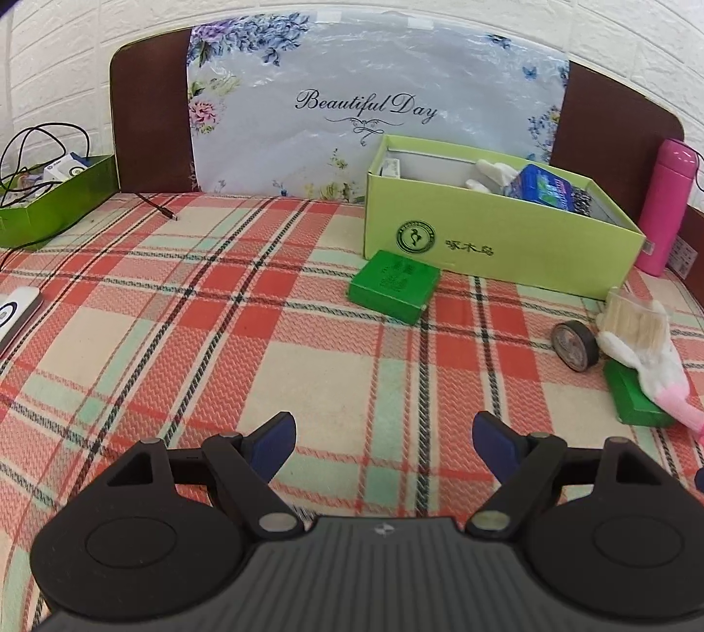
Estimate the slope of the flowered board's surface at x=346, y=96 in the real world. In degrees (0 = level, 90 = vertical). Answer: 88 degrees
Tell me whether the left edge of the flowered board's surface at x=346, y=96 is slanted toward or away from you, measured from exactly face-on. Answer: Away
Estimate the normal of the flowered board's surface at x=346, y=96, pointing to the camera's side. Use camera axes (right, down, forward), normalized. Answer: (-0.14, 0.63, -0.76)
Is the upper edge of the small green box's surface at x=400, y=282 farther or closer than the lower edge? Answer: Farther
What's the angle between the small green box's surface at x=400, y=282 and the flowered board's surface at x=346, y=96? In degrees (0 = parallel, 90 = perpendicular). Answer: 87 degrees
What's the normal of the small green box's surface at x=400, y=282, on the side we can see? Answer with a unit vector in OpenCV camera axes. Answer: (0.02, -0.73, -0.68)
